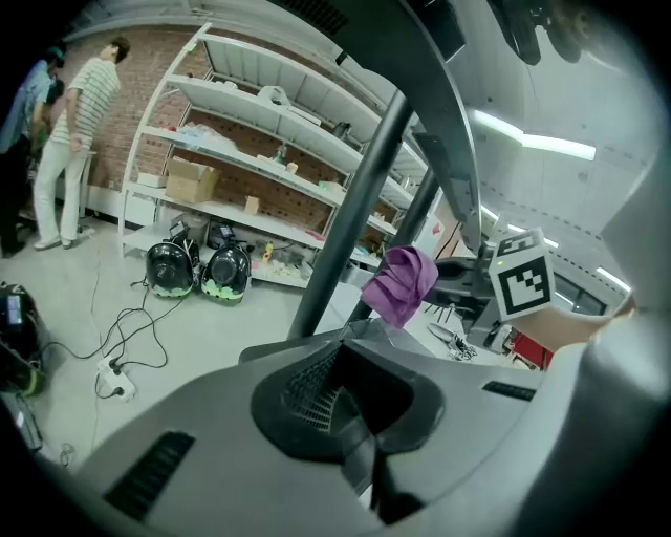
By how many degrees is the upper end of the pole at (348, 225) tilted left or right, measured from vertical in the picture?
Right by 24°

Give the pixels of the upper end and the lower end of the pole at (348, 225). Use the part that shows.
(407, 95) and (296, 343)

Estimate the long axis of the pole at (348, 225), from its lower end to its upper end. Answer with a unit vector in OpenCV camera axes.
x=0.39, y=-0.88, z=-0.28

